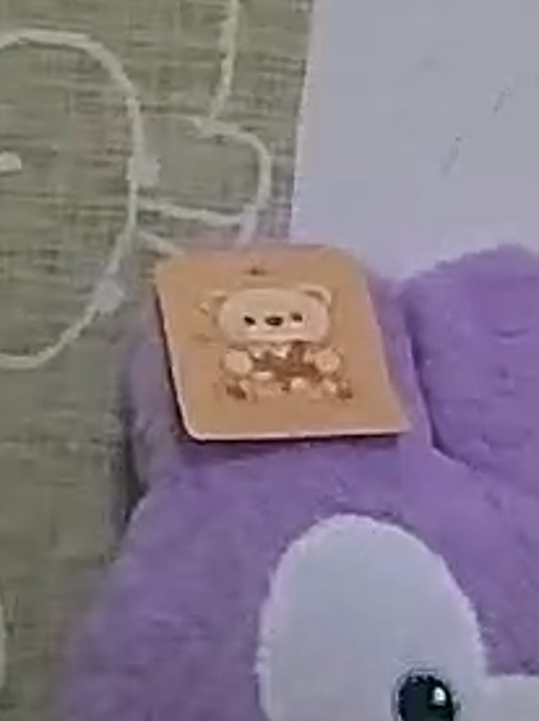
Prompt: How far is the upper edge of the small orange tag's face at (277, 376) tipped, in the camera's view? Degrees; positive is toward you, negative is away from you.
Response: -42

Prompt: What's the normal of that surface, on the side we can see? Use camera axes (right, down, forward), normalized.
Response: [0.10, -0.68, -0.73]

